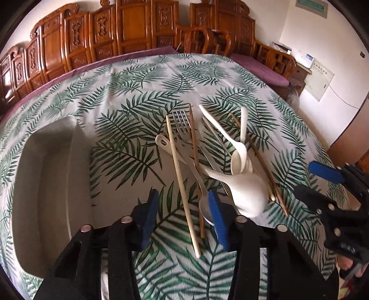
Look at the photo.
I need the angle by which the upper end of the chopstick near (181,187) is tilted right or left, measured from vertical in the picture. 13° left
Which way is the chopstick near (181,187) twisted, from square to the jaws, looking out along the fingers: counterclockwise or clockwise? counterclockwise
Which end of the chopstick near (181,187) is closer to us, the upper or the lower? lower
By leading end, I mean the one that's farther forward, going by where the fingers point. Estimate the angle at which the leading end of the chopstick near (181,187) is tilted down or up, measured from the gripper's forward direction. 46° up
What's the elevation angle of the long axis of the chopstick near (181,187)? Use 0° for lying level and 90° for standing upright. 4°
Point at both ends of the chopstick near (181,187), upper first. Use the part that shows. (166,115) and (198,258)
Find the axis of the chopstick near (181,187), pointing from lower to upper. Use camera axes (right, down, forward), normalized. x=-0.21, y=-0.83, z=0.51
